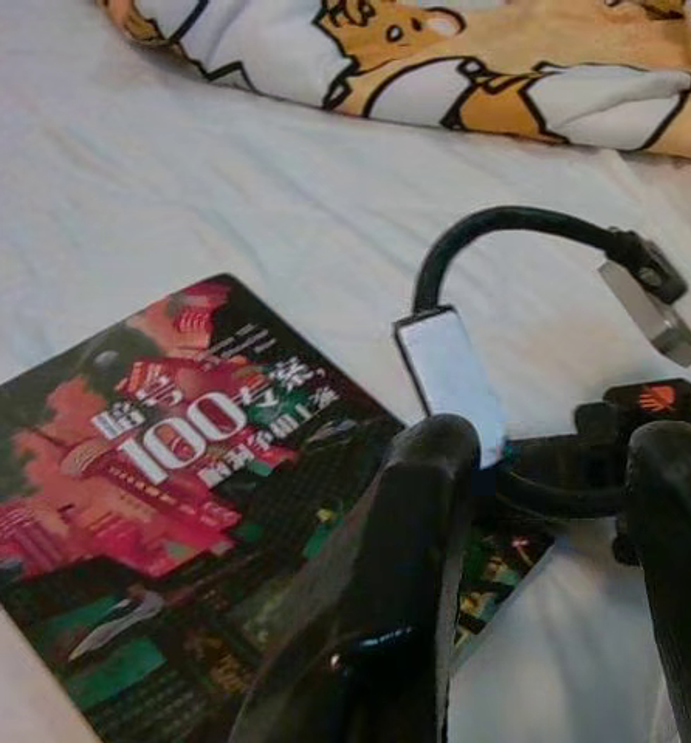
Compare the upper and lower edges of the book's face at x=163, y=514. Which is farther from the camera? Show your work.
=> Normal (right, down, forward): [-0.07, -0.62, -0.78]
Result: Upper.
